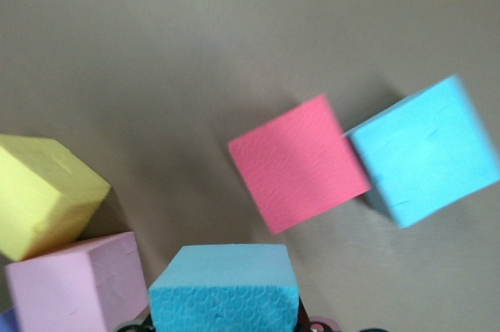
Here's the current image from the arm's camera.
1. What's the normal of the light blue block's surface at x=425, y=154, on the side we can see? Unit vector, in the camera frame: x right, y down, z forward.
(-0.13, 0.02, -0.99)
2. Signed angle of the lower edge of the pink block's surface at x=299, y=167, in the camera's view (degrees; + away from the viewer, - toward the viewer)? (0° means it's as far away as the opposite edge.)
1
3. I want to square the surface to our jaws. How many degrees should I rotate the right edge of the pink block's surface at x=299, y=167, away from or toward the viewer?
Turn it 7° away from the viewer.
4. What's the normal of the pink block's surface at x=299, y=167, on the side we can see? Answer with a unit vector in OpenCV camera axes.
(-0.12, 0.01, -0.99)
